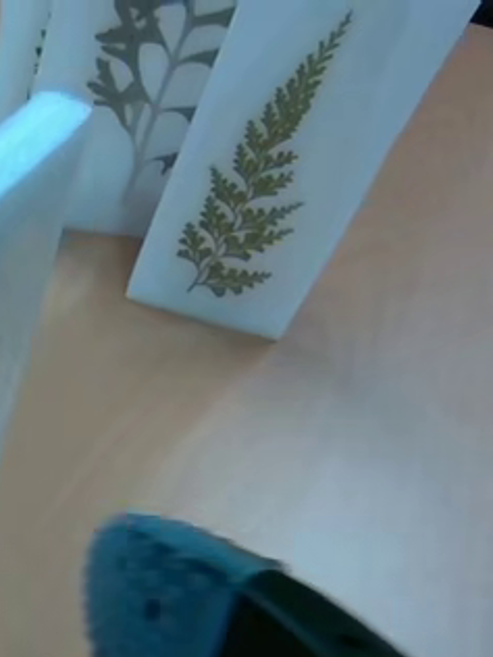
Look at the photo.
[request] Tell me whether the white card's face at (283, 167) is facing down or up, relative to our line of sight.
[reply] down
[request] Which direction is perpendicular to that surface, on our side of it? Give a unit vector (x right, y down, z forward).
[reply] [-0.04, 0.56, -0.82]
